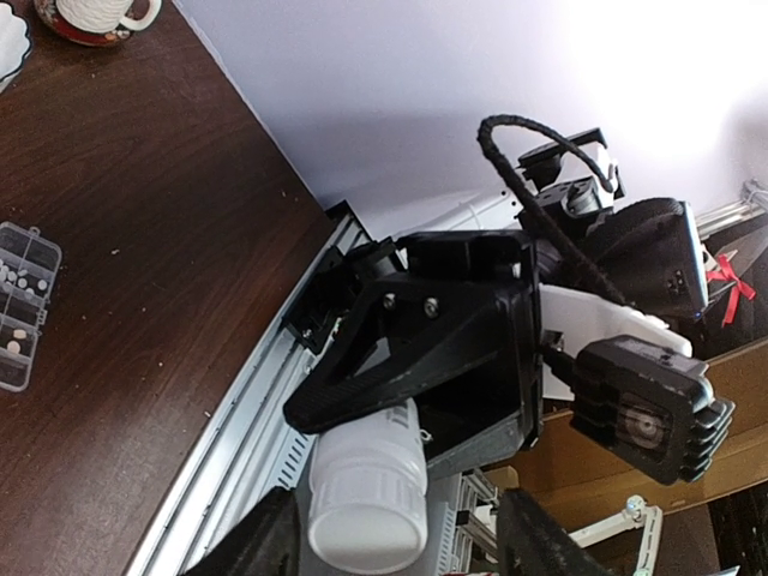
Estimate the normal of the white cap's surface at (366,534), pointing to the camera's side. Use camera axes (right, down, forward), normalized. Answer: [-0.01, 0.16, -0.99]
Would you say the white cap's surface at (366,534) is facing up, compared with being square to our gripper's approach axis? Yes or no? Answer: Yes.
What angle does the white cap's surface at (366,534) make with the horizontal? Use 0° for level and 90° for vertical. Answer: 67°.
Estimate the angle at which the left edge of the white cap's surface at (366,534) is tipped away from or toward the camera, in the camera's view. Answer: 4° away.
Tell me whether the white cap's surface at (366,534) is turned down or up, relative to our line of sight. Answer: Down.
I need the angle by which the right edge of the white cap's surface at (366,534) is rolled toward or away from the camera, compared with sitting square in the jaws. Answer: 1° away.
